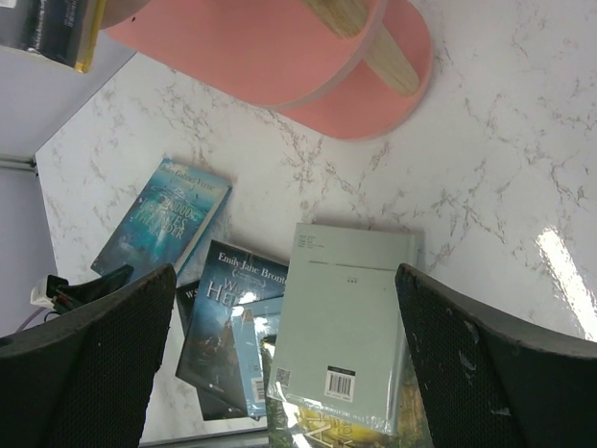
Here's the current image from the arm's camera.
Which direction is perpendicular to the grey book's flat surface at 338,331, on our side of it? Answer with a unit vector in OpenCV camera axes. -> [-0.38, -0.22, -0.90]
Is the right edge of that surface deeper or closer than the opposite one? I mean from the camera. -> Closer.
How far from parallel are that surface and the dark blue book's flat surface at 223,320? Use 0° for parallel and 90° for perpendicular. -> 10 degrees.
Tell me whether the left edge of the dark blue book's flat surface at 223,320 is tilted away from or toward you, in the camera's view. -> Away from me.
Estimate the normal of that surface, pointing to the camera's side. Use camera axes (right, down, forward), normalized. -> [-0.36, -0.06, -0.93]
